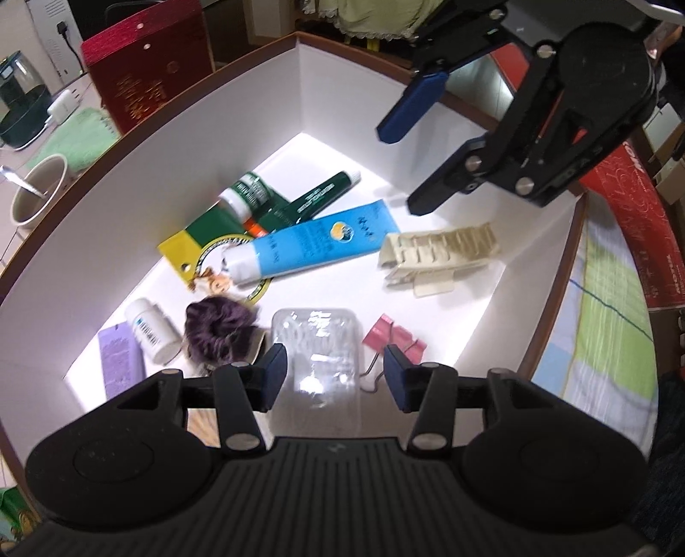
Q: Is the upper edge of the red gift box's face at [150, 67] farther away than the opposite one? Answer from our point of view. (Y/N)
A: N
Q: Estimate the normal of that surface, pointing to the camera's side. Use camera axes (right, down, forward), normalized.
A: x=0.58, y=0.77, z=-0.28
